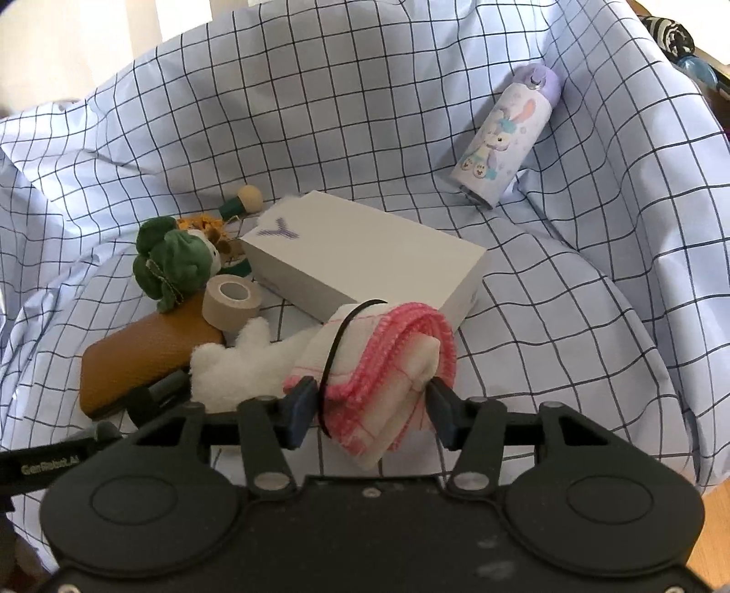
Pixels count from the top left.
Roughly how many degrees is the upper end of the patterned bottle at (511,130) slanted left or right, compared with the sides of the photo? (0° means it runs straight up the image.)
Right by 30°
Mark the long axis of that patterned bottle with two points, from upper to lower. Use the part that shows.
(547,67) and (473,194)
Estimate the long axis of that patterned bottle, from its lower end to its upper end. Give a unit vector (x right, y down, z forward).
x=0.49, y=-0.83, z=-0.27
